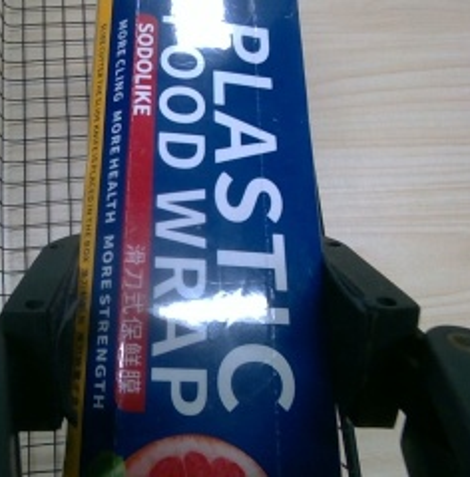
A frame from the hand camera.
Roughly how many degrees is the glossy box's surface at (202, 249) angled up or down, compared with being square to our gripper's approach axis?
35° up
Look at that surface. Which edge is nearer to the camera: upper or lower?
the lower edge
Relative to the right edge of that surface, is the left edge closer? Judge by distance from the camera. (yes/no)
yes
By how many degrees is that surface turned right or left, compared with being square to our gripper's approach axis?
8° right
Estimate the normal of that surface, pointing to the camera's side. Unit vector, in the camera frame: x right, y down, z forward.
x=0.29, y=-0.30, z=-0.91
